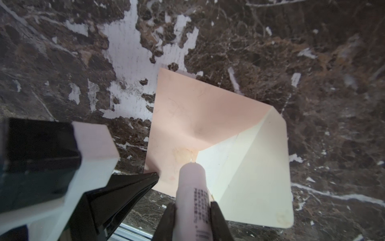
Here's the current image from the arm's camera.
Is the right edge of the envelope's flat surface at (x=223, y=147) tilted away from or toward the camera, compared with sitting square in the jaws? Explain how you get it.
Normal (right, down, forward): x=-0.14, y=0.39, z=-0.91
Line between the fingertips: x=1.00, y=0.00, z=0.02
Result: Toward the camera.
